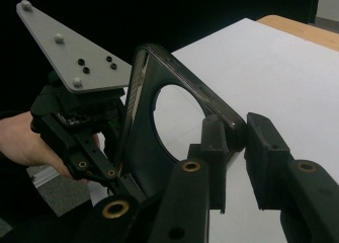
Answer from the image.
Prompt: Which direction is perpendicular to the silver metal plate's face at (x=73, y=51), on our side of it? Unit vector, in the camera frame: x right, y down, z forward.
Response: (0.46, -0.47, -0.75)

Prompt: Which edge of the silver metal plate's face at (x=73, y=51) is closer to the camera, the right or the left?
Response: Left.

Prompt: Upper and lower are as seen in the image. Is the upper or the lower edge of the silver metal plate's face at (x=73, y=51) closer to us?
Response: Lower.

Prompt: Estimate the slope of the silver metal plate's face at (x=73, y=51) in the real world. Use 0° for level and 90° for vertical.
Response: 46°.

